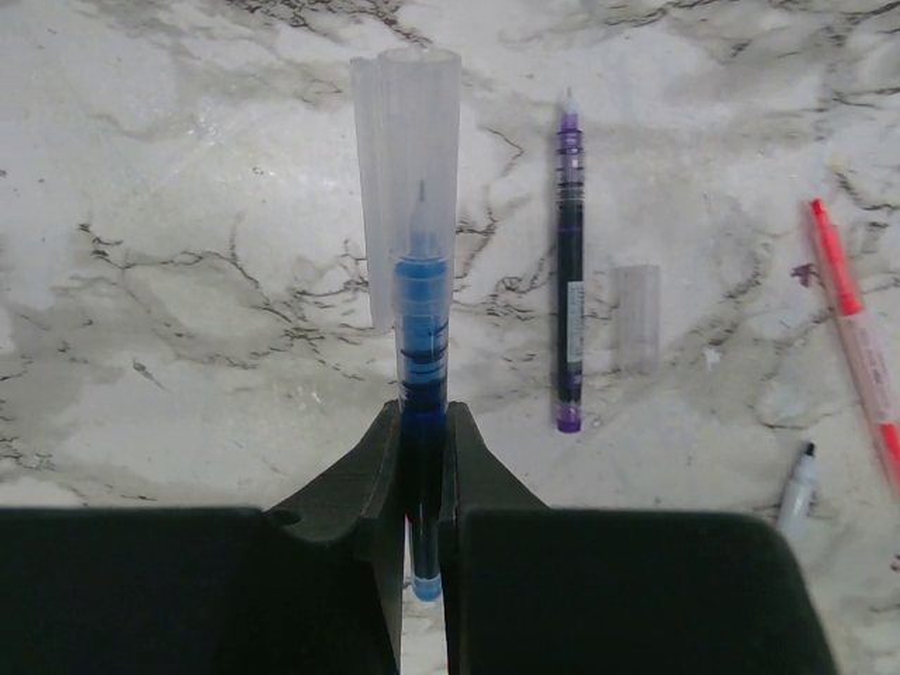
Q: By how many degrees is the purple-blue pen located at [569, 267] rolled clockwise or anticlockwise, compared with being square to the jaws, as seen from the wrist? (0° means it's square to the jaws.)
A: Anticlockwise by 3°.
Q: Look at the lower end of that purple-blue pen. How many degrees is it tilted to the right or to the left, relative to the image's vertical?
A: 0°.
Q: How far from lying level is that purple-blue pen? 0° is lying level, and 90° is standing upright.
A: 0°.
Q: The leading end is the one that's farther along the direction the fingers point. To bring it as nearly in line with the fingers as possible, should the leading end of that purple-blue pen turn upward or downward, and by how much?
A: Turn it downward by 52°.
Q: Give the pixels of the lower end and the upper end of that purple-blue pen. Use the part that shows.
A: [568, 432] and [570, 89]
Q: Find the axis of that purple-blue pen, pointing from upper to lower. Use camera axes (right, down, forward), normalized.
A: (0.04, 0.98, 0.20)
